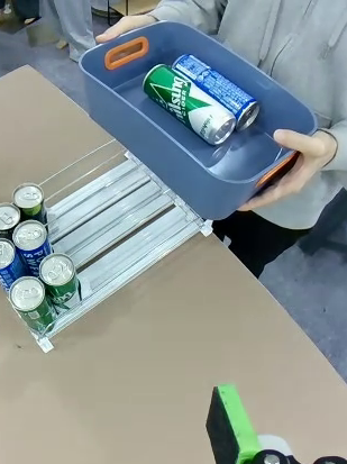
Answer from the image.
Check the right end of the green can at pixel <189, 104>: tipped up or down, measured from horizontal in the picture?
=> Down.
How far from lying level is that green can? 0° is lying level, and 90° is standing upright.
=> 2°.
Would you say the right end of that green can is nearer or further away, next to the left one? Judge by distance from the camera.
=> Nearer.
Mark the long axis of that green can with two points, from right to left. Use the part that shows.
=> <229, 136> and <148, 74>
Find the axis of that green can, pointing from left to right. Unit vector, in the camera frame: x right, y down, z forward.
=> x=0.69, y=0.68, z=-0.24
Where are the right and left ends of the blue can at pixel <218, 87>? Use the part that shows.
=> <257, 117> and <177, 58>
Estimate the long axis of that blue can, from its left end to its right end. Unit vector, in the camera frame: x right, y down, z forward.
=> x=0.69, y=0.69, z=-0.22
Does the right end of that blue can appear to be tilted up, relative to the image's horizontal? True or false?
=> False.
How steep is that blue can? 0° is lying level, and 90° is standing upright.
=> 3°.
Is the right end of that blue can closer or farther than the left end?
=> Closer.
